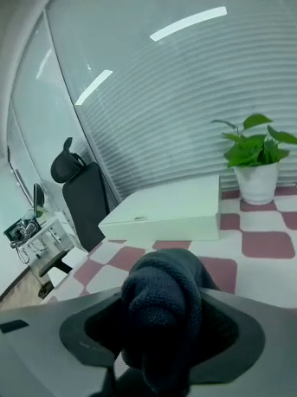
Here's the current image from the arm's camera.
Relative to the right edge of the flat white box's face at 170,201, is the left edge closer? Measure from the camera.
No.
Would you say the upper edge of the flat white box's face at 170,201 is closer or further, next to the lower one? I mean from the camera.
Further.
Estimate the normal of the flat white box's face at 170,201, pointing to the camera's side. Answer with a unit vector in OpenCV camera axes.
x=-0.38, y=-0.88, z=-0.30
